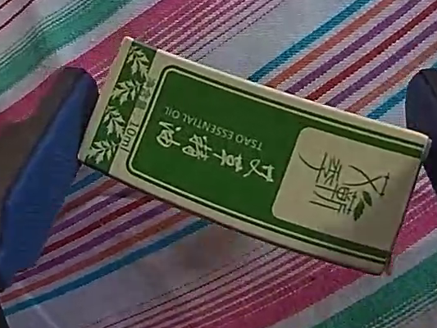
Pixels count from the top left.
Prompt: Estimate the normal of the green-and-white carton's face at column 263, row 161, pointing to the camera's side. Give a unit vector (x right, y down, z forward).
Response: [-0.21, 0.01, -0.98]

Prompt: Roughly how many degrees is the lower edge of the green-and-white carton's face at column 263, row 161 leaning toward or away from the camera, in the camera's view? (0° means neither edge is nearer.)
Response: away by 1°

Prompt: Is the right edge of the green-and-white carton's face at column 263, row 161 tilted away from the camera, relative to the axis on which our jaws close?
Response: no

